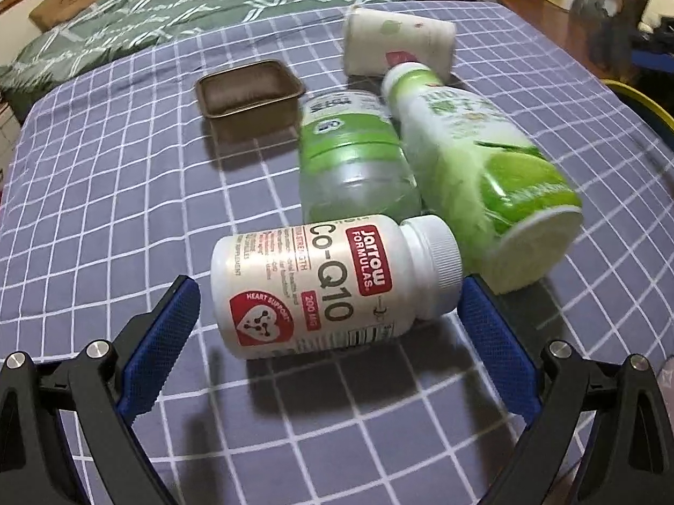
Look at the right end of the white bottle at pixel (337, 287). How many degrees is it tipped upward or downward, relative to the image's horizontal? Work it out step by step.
Ends: right (460, 260); left (213, 304)
Result: Up by 10 deg.
